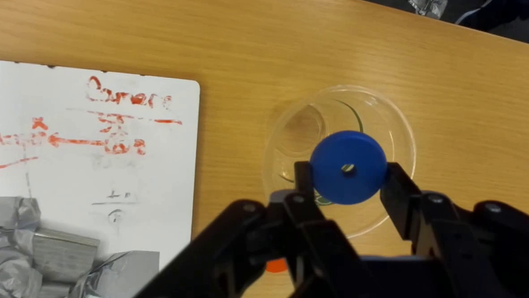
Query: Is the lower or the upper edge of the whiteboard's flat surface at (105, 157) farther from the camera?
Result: Lower
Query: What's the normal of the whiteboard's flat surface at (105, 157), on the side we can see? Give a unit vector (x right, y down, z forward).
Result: [0.13, 0.25, -0.96]
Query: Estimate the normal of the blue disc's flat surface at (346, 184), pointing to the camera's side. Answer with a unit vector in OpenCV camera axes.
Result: [-0.11, 0.29, -0.95]
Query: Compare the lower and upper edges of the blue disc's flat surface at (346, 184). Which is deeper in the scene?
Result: Lower
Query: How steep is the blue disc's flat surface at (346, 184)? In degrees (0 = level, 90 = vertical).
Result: 14°
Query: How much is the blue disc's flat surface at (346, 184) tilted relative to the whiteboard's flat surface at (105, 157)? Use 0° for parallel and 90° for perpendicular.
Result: 14°
